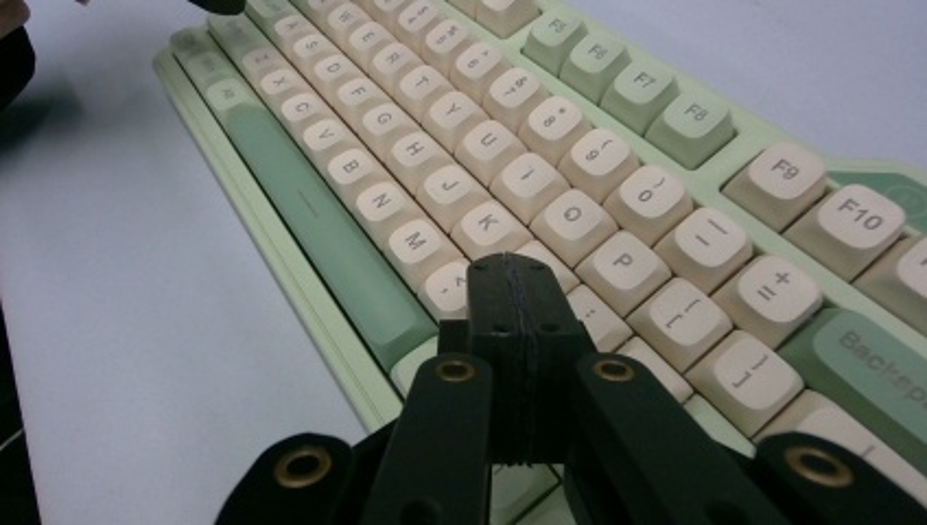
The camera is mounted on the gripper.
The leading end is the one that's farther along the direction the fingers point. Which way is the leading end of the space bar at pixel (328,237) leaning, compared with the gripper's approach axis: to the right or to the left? Left.
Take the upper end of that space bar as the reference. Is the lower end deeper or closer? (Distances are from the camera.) Closer.
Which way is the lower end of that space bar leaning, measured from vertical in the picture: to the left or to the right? Right.
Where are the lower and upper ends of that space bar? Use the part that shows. (413,351) and (233,110)
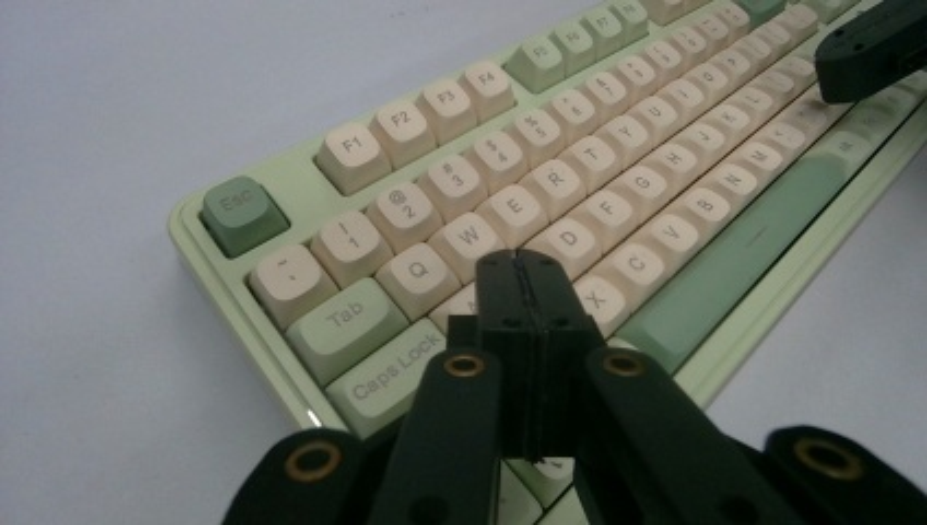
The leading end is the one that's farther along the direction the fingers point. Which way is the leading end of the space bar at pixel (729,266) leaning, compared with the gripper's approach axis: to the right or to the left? Right.
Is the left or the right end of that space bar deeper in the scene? Right.
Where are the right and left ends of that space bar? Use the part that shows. (836,159) and (639,356)
